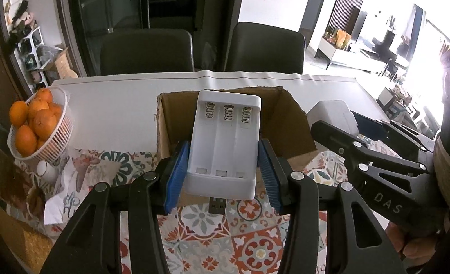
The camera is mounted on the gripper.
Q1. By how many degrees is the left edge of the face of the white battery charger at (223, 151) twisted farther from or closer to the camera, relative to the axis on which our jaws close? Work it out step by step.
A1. Normal (right, down, forward): x=0.01, y=-0.21, z=-0.98
Line between the fingertips: x=1.00, y=0.00, z=0.03
Result: 1° farther from the camera

